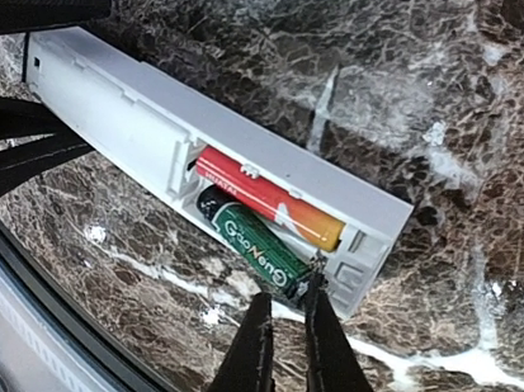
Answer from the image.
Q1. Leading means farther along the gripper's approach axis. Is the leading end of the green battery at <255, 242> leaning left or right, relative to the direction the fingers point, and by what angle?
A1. 43 deg left

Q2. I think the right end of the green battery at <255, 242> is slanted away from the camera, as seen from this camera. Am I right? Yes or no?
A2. no

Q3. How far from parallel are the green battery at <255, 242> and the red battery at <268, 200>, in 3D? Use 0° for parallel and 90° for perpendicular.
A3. 13 deg

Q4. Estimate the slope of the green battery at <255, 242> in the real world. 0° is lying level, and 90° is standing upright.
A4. 15 deg

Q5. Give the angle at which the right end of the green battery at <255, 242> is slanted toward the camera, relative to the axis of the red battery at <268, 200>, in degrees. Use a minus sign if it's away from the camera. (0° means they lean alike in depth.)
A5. 8

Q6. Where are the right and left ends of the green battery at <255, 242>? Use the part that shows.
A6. <307, 292> and <204, 190>

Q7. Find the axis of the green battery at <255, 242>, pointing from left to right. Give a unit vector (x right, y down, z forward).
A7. [0.64, 0.59, -0.49]

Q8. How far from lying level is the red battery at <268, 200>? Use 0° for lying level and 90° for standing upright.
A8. 2 deg

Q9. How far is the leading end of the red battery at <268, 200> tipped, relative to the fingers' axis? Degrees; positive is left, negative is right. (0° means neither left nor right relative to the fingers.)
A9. 56

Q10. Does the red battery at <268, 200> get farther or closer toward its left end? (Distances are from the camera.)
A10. farther

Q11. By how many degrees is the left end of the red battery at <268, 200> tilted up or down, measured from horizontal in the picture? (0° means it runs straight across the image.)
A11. 31 deg up

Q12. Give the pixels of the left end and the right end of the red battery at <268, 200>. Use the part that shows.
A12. <199, 156> and <339, 241>

